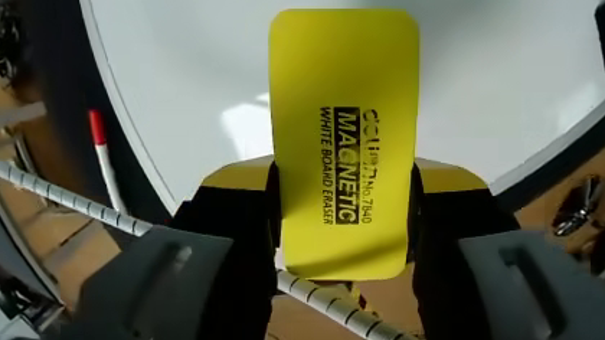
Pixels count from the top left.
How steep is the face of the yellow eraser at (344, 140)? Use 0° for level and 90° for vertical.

4 degrees

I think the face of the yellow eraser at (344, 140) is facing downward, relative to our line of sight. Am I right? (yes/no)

Yes

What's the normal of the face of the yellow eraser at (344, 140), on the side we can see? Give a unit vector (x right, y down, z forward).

x=-0.11, y=0.42, z=-0.90

